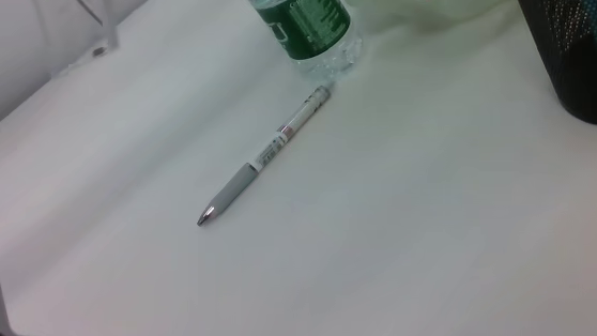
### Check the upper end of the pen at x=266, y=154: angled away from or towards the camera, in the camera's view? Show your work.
Ends: upper x=330, y=86; lower x=199, y=225
Axis, lower to upper (right, down, forward): [0.67, -0.73, 0.16]
Result: Away.

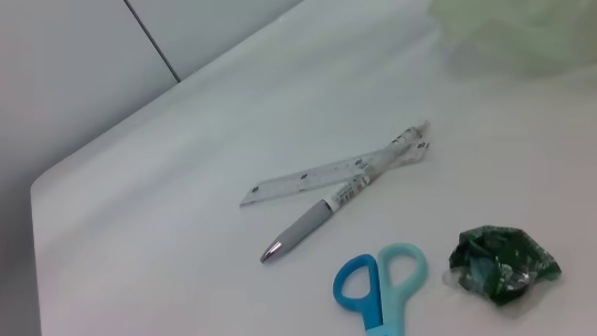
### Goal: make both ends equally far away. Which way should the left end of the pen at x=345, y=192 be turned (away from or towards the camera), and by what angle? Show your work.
Ends: left x=261, y=262; right x=428, y=124
Axis, right to left (right, down, forward): [-0.77, 0.60, -0.23]
Result: Turn it 16 degrees away from the camera.

